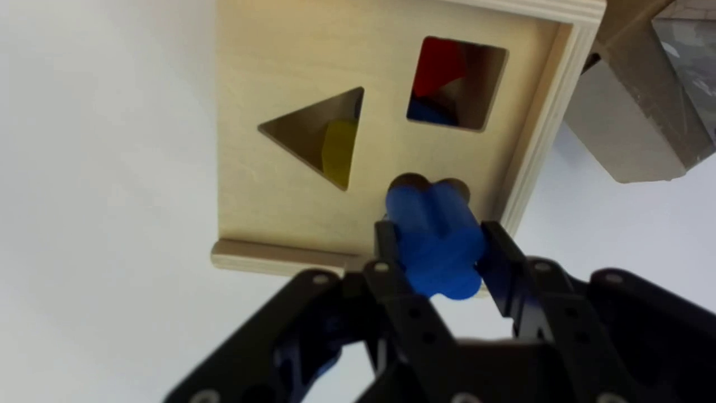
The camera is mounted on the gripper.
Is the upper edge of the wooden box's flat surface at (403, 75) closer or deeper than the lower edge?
Closer

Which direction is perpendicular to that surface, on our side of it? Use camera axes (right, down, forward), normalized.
x=0.04, y=0.48, z=-0.88

